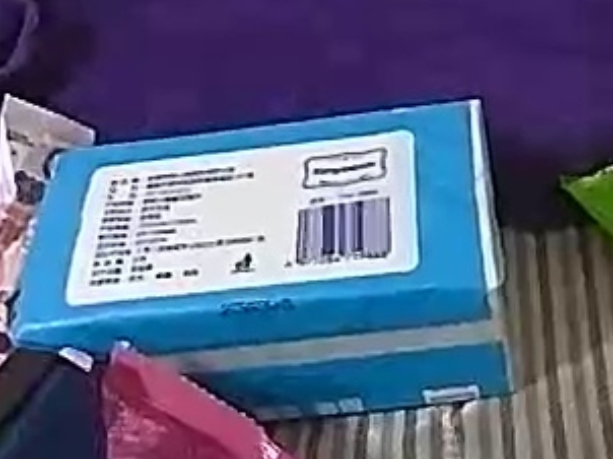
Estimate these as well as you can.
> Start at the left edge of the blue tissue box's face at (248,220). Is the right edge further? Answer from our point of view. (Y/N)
N
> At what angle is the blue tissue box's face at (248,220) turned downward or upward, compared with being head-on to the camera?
46° up
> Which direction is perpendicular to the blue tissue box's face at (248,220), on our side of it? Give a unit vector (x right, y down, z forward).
x=-0.21, y=-0.69, z=-0.70
